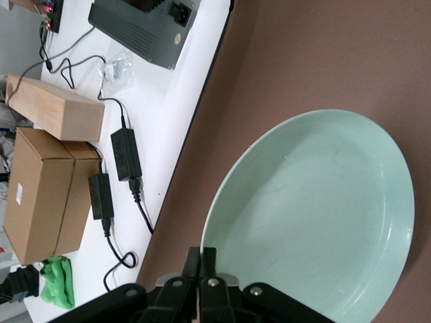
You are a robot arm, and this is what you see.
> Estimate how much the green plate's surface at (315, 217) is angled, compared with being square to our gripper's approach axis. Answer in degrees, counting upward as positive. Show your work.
Normal (right, down, forward): (0.28, 0.16, -0.95)
Fingers: (0.01, -0.08, 1.00)
Result: -5
